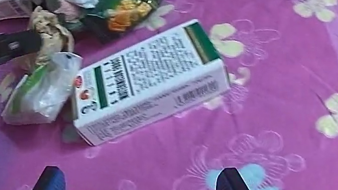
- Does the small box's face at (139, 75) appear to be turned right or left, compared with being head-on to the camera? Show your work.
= Normal (right, down, forward): x=-0.29, y=-0.56, z=-0.78
Result: Left.
